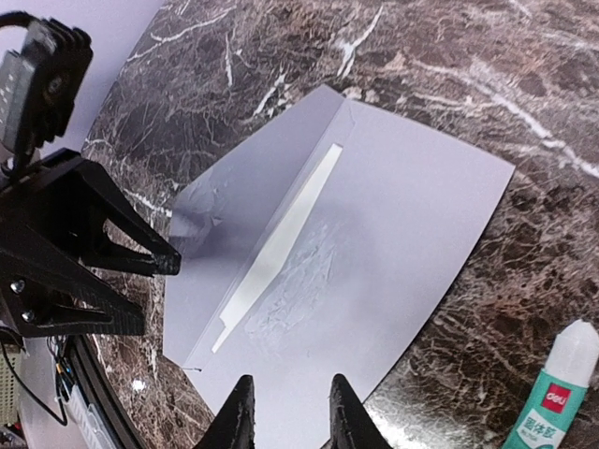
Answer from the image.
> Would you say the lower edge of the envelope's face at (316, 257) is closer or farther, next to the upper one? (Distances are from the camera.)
Closer
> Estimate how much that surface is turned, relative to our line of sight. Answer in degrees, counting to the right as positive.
-28
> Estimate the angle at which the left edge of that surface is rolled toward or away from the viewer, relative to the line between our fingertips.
Away from the viewer by 32°
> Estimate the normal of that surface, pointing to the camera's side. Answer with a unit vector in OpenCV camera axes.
[-0.52, -0.24, -0.82]
